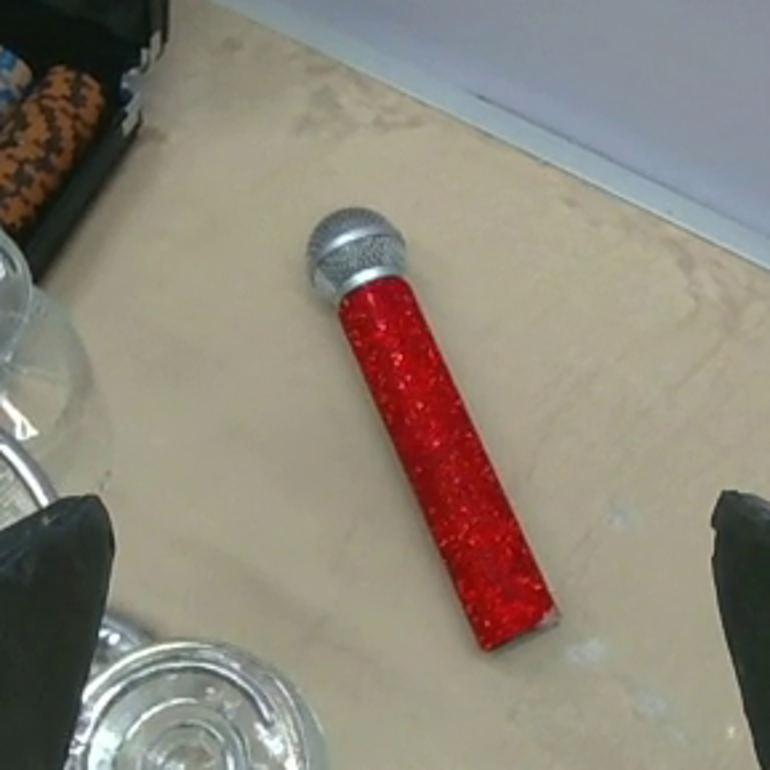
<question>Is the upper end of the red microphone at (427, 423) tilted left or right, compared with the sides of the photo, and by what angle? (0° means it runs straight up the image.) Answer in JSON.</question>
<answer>{"direction": "left", "degrees": 23}</answer>
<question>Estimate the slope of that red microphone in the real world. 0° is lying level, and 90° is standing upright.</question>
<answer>3 deg</answer>
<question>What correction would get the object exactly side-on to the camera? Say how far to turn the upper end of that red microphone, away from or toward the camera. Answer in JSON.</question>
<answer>{"turn": "toward", "degrees": 17}</answer>
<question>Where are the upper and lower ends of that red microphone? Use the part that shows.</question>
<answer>(336, 212) and (519, 637)</answer>
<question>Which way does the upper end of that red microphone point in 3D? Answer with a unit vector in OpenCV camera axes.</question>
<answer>(-0.37, -0.87, 0.33)</answer>
